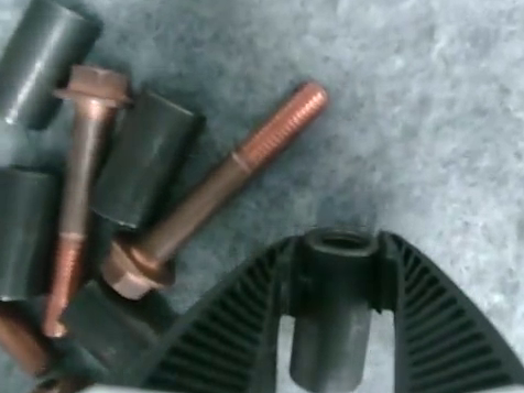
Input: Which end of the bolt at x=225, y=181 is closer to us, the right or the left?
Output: right
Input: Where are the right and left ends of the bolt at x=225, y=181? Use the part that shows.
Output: x=321, y=87 and x=114, y=289
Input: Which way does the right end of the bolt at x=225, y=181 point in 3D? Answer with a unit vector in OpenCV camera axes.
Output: [0.70, -0.70, -0.15]
